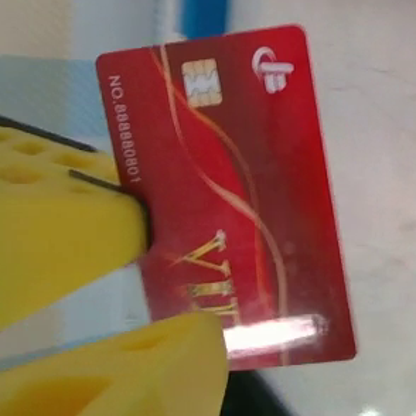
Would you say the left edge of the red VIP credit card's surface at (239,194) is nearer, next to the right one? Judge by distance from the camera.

no

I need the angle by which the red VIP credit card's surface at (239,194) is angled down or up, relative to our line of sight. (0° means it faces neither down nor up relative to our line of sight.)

15 degrees down

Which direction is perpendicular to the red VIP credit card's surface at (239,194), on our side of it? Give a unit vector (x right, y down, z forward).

x=-0.40, y=0.26, z=-0.88

